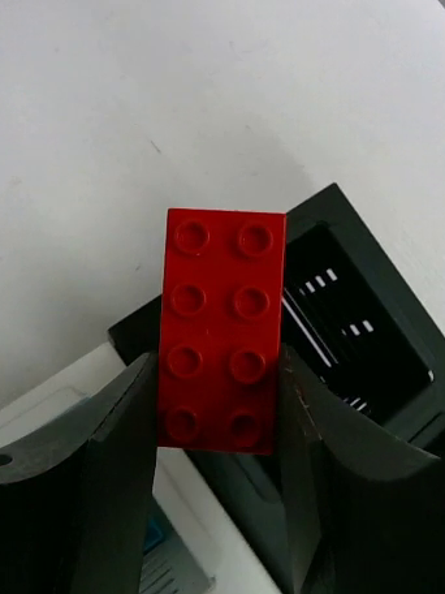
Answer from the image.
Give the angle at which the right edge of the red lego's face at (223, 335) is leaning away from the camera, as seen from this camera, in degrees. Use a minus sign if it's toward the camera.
-6

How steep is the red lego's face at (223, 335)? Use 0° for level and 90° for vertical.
19 deg.

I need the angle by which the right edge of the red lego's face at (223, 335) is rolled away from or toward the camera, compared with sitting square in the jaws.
4 deg toward.

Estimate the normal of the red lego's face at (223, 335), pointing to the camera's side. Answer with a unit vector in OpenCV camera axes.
[-0.11, -0.09, -0.99]

